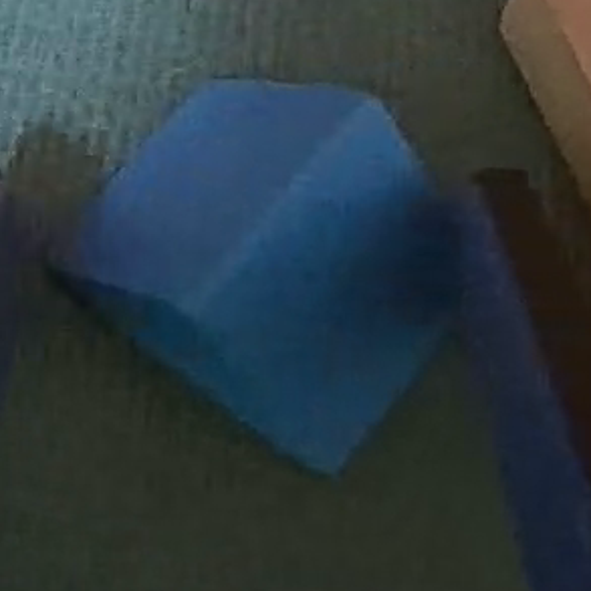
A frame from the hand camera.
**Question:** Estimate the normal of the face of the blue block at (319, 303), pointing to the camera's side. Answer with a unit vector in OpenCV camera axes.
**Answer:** [0.49, 0.23, -0.84]

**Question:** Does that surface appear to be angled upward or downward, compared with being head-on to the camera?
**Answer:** Down.

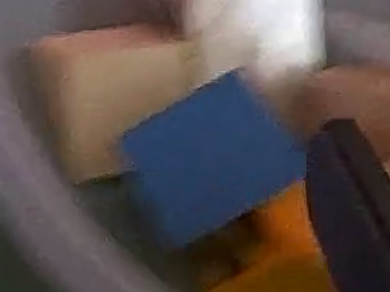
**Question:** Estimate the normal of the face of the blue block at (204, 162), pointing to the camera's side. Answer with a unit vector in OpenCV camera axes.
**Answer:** [-0.11, -0.41, -0.90]

